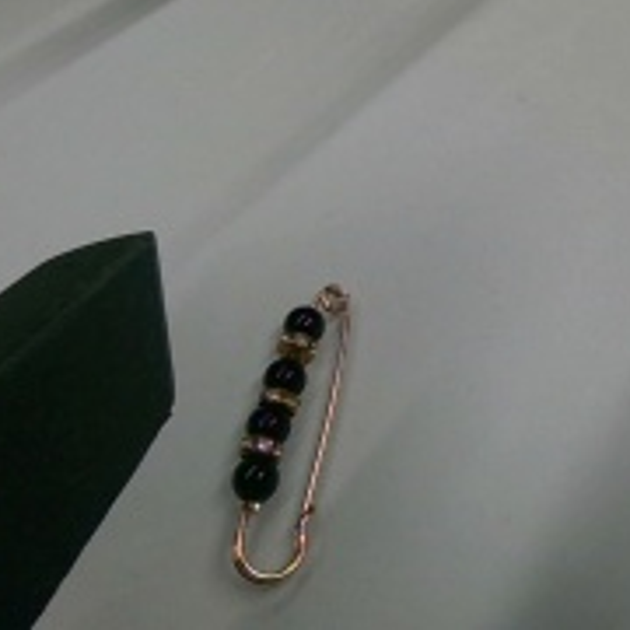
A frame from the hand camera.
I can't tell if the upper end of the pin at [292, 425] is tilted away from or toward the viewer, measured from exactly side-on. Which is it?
away from the viewer
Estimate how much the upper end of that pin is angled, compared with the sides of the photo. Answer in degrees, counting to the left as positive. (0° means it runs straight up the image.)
-14
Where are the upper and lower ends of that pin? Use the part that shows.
[326, 283] and [254, 582]
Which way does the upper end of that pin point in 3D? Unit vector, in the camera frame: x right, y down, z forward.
[0.20, -0.87, 0.44]
